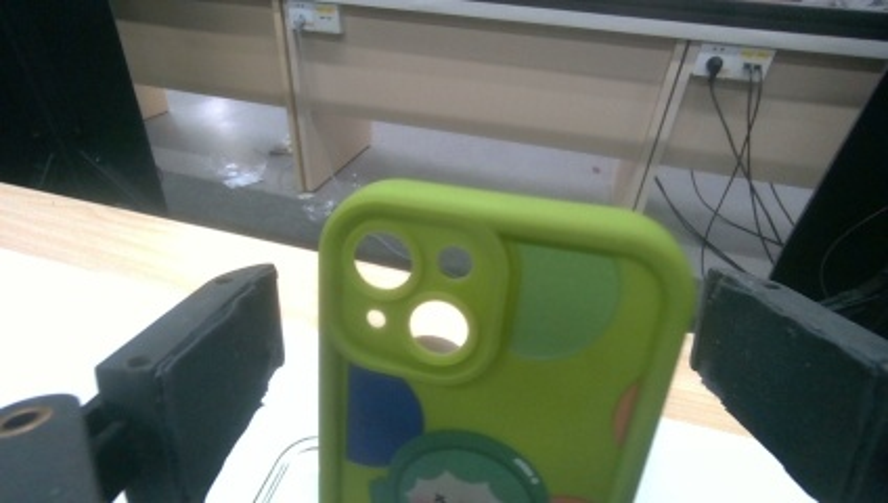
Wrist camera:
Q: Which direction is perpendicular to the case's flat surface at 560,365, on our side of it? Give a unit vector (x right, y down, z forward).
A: (-0.12, 0.29, -0.95)
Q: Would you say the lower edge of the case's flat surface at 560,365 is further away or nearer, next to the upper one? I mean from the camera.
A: Further away
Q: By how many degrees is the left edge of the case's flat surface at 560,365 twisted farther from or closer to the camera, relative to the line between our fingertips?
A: Farther from the camera by 7 degrees
